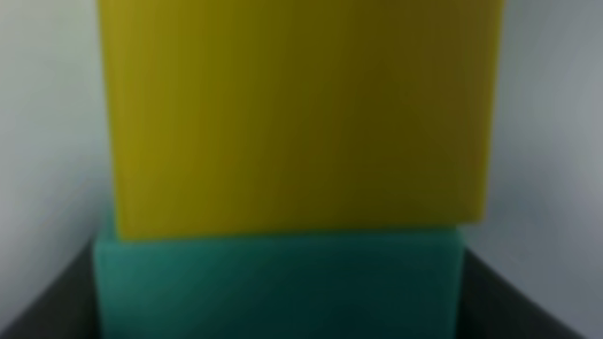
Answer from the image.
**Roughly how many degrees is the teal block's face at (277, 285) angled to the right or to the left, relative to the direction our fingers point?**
2 degrees left

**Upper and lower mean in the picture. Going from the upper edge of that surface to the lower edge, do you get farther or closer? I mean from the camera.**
farther

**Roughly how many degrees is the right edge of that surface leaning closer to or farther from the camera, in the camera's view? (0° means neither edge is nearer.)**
3 degrees farther

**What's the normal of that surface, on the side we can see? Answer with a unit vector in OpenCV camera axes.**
[0.08, 0.41, -0.91]

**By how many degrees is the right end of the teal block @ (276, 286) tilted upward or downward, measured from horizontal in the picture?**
0 degrees

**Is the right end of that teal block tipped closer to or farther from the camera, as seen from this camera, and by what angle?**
3 degrees farther

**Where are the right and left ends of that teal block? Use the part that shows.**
(466, 288) and (91, 285)

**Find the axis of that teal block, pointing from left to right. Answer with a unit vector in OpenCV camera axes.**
[1.00, 0.00, 0.09]

